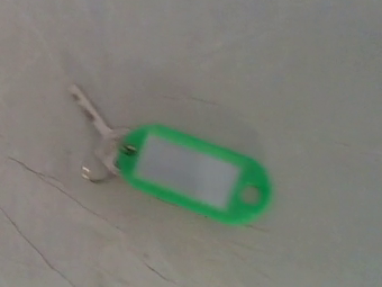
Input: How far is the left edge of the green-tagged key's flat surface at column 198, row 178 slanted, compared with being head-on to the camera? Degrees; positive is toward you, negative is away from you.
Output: 5
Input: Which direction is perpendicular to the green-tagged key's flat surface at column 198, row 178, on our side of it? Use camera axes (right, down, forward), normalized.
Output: (0.08, 0.00, -1.00)
